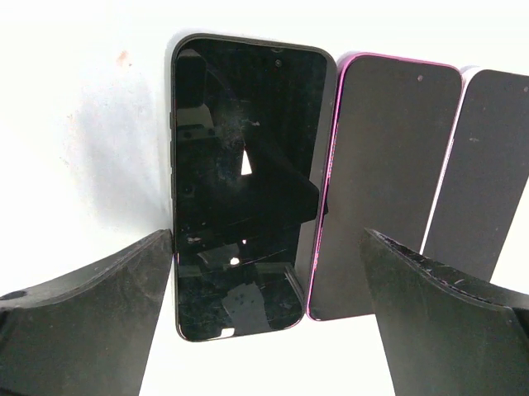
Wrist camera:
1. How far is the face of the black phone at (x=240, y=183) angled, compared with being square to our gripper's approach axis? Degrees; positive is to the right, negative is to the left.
20
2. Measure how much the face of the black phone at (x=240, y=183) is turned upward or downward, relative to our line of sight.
down by 16 degrees
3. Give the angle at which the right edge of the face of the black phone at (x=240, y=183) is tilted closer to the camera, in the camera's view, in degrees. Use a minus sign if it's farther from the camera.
-12
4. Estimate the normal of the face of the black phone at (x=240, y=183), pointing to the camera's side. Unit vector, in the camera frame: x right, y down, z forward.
(0.27, 0.30, -0.91)
